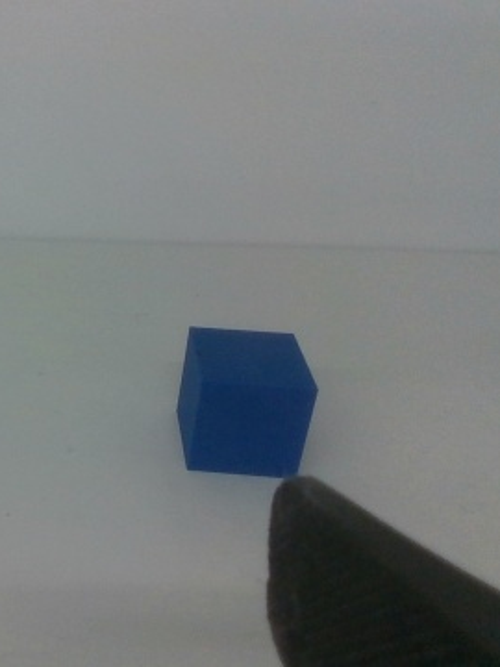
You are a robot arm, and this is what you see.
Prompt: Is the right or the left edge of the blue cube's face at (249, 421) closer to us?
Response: Left

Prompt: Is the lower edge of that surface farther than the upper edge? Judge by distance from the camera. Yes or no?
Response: Yes

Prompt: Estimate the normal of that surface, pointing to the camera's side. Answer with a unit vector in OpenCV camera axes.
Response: [0.20, 0.54, -0.82]

